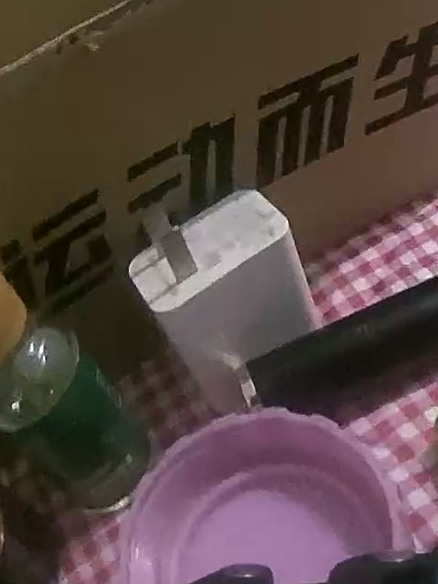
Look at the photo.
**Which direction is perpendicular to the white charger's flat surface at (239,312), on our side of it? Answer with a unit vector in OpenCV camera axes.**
x=0.42, y=0.50, z=-0.75

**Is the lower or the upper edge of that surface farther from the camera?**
the lower edge

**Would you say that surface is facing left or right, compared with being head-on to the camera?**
right

